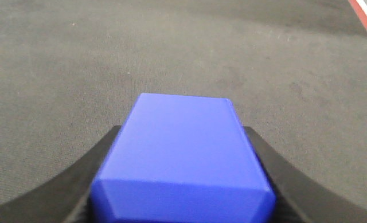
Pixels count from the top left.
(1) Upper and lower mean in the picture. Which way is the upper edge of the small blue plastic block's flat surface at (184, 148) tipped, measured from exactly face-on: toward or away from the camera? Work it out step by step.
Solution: Normal (right, down, forward): (0.07, -0.89, -0.46)
Result: Away
